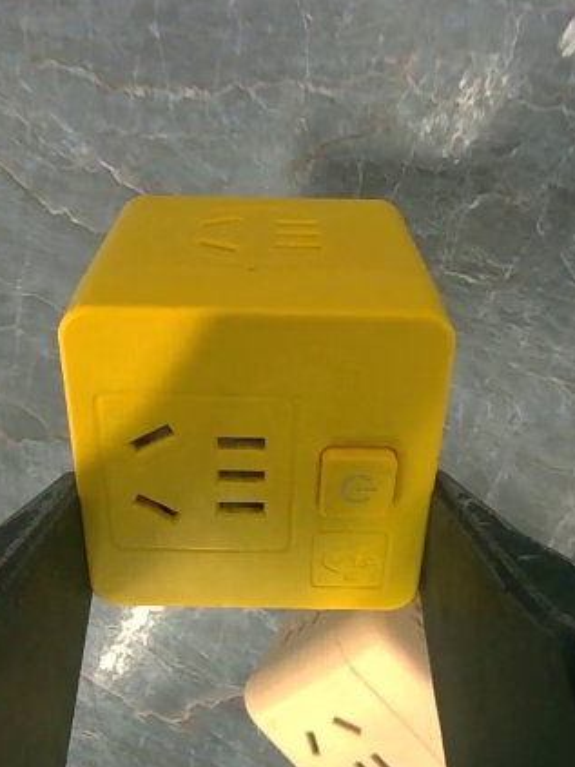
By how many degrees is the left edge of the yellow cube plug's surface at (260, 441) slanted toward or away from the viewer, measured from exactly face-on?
0°.

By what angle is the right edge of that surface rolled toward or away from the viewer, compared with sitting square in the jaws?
0°.

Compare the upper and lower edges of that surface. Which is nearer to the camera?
Upper.

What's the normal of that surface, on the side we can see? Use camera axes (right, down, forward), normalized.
x=0.02, y=0.47, z=-0.88

